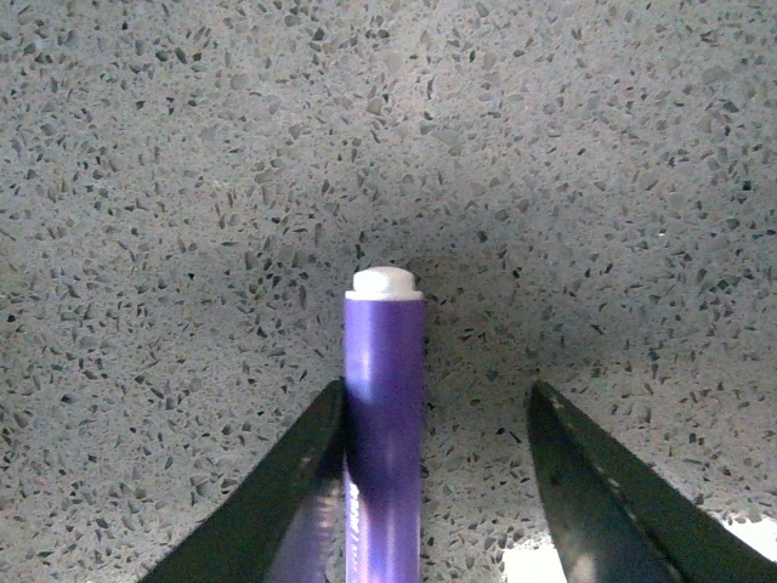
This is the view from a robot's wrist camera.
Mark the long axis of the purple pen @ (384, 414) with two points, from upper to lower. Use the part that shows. (386, 267) and (382, 582)
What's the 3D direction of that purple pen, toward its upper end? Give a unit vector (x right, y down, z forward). [0.01, -1.00, -0.06]
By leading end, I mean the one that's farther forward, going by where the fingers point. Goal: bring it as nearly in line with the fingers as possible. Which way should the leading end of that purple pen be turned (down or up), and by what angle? turn it 64 deg down
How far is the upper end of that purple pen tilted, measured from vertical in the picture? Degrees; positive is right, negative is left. 1
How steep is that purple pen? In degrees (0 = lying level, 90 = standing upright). 2 deg
